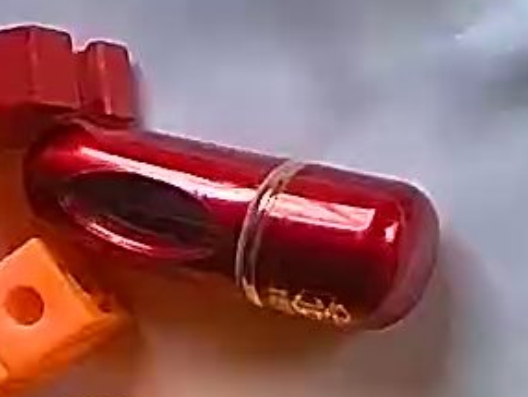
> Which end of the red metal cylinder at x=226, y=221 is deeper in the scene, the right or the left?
left
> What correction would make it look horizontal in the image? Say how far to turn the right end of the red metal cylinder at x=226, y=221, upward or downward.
turn it 17° up
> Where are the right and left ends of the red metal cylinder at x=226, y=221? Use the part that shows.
x=430, y=277 and x=27, y=150
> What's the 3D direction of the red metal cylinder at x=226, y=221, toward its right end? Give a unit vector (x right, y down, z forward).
(0.87, 0.29, -0.40)
